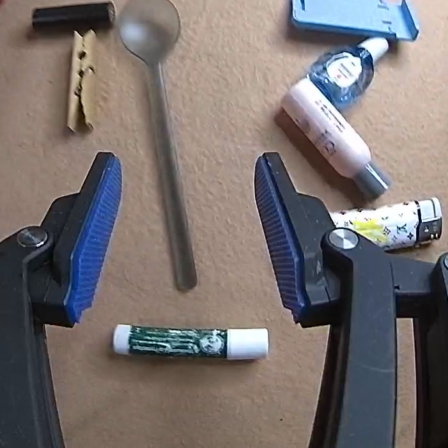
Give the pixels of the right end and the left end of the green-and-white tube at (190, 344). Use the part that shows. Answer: (269, 345) and (111, 336)
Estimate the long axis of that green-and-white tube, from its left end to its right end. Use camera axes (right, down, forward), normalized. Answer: [1.00, 0.02, 0.01]
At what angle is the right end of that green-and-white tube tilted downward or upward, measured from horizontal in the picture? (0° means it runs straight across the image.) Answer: down by 3 degrees
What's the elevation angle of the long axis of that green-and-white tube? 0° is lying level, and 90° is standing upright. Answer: 1 degree
